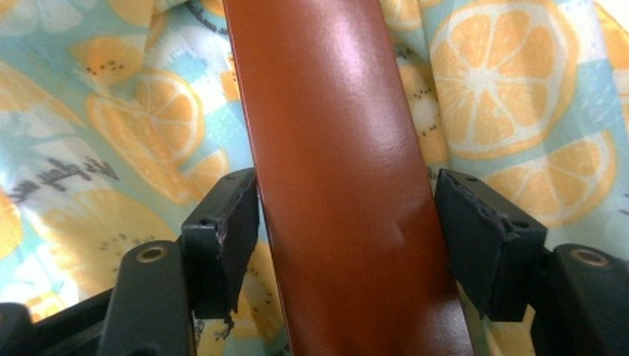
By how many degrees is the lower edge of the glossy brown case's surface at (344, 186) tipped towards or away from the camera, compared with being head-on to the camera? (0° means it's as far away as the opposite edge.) 5 degrees towards
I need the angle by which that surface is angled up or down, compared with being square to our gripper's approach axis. 25 degrees up
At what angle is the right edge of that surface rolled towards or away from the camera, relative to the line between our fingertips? 3 degrees towards
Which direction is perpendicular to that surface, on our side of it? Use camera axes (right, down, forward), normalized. x=-0.04, y=-0.12, z=-0.99
